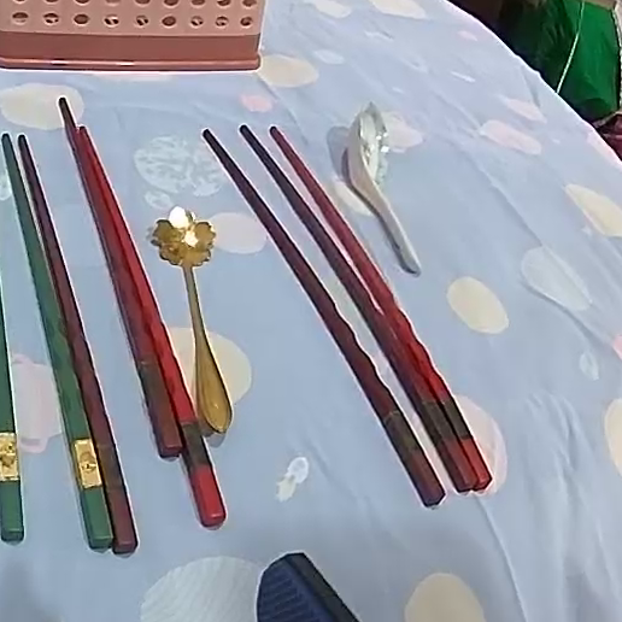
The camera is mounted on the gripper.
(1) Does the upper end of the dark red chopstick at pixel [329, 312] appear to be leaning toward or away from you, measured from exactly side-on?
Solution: Away.
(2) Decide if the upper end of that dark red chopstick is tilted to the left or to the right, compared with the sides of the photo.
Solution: Left.
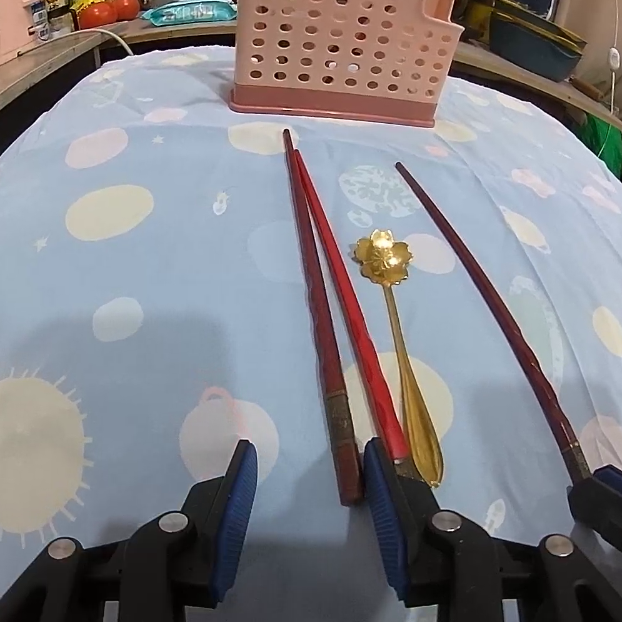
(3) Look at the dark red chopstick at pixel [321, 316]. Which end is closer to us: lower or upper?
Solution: Lower.
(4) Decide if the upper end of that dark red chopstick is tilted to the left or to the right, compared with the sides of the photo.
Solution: Left.
